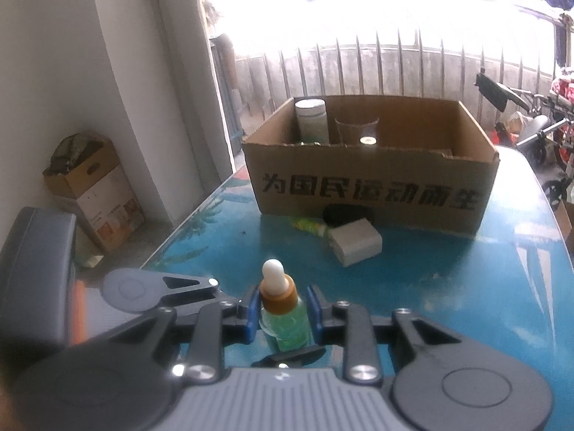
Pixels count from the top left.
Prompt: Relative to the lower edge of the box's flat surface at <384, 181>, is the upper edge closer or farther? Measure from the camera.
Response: closer

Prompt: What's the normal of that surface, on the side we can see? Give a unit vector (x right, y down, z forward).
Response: x=-0.32, y=0.69, z=-0.65

